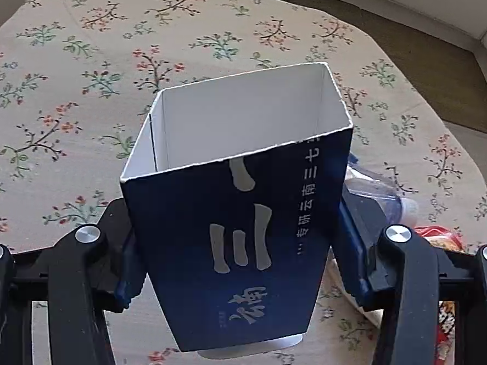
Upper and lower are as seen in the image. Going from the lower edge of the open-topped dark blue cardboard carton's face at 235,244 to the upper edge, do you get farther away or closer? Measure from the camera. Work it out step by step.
Normal (right, down, forward): x=0.16, y=0.59, z=-0.79
Result: closer

